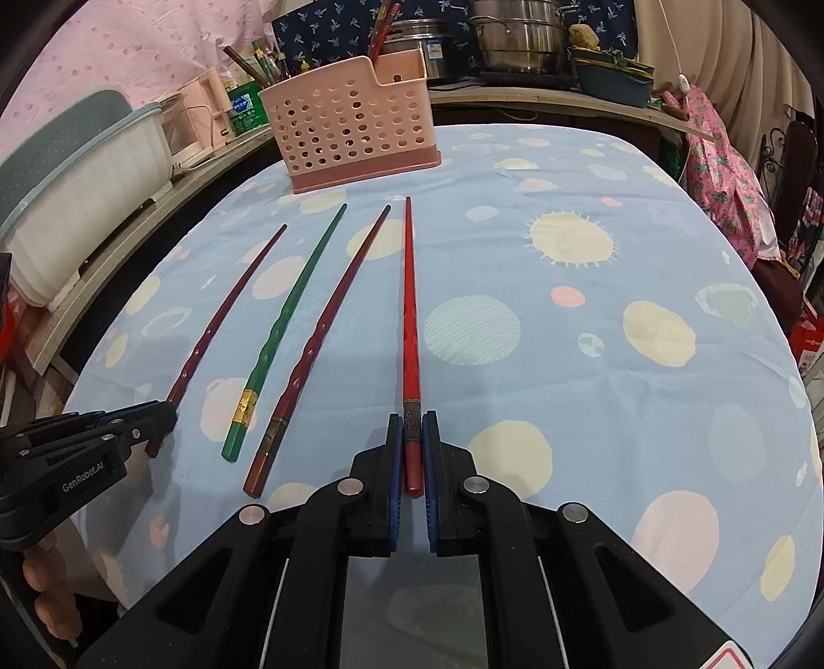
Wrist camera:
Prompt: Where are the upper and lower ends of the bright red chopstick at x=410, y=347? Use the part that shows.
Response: x=407, y=196 and x=414, y=497

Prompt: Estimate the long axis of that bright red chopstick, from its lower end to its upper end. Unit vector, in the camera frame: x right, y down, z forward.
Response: (-0.02, -0.73, 0.68)

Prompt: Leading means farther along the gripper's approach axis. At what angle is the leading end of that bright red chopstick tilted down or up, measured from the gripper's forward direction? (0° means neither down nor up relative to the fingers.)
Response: up by 34°

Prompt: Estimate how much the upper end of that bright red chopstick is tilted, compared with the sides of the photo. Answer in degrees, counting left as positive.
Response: 1

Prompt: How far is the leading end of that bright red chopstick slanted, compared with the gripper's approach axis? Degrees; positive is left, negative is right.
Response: 2

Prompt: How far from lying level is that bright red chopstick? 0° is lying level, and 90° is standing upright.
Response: 2°

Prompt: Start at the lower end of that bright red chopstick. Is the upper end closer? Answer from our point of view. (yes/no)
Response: no

